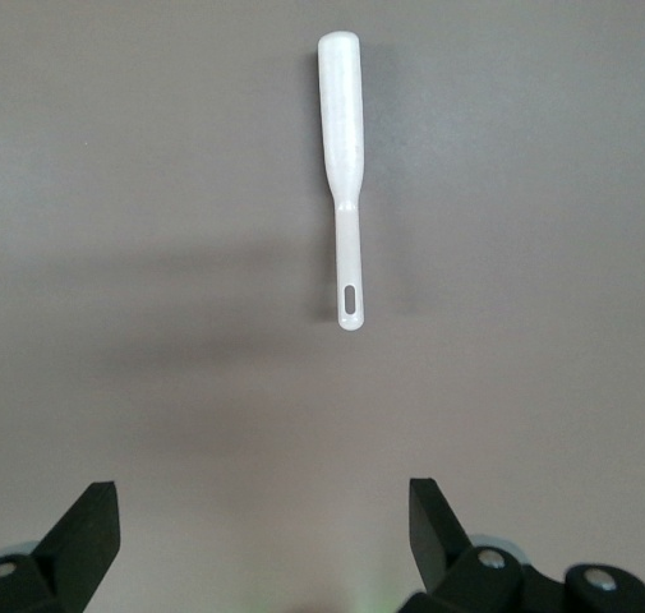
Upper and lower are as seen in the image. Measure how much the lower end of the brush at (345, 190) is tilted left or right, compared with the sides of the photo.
3° right

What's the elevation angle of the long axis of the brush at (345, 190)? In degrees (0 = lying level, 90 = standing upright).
2°

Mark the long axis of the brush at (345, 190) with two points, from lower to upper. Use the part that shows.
(352, 330) and (337, 32)

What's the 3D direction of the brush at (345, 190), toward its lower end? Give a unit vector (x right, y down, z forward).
x=0.06, y=0.97, z=0.21

